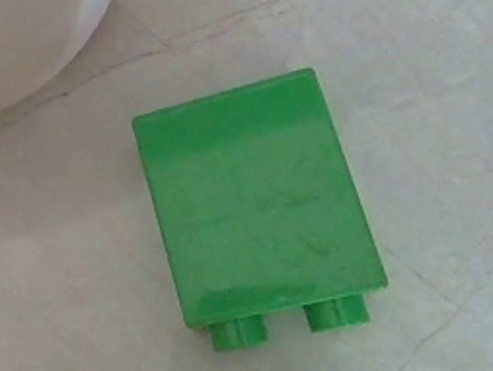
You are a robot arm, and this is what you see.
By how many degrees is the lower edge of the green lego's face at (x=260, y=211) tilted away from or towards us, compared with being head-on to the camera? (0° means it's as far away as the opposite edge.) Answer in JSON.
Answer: {"direction": "towards", "degrees": 9}
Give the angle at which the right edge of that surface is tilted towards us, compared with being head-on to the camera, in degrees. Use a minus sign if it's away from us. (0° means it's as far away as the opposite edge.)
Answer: -2
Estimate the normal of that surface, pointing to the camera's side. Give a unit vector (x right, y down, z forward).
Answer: [0.01, -0.18, -0.98]
